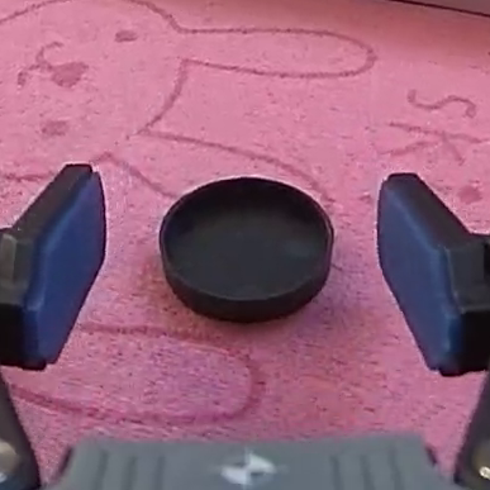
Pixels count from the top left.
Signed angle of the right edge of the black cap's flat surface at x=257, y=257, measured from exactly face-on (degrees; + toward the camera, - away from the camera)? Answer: 4
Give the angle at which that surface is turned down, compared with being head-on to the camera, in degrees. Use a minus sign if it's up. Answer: 7
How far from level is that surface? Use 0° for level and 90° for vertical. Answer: 51°
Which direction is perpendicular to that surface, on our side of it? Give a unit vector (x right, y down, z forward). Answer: (-0.08, 0.11, -0.99)
